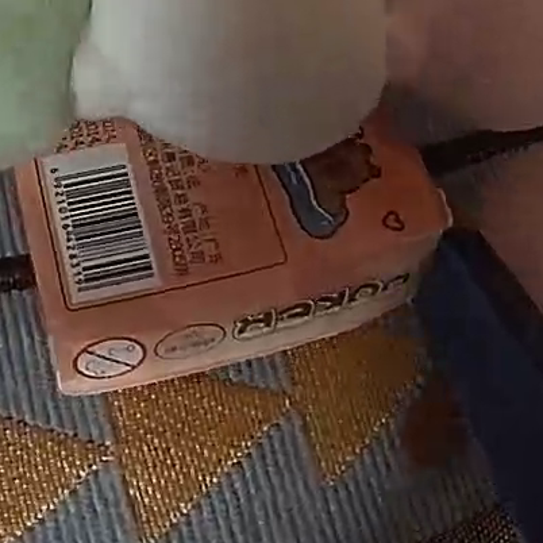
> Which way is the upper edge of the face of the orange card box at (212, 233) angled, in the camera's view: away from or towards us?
away
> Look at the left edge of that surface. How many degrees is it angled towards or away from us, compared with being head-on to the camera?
7° towards
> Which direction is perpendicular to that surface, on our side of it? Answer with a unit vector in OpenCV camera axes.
[0.18, -0.28, -0.94]
